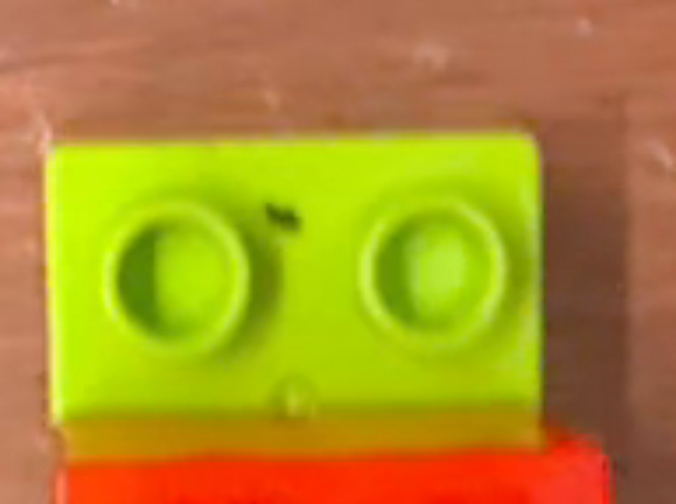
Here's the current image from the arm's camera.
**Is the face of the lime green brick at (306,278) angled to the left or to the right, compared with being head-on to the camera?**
to the right

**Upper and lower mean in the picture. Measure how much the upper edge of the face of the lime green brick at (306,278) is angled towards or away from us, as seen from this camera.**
towards us by 3 degrees

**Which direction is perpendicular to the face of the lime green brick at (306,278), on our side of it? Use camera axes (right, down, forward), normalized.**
x=0.17, y=0.03, z=-0.98

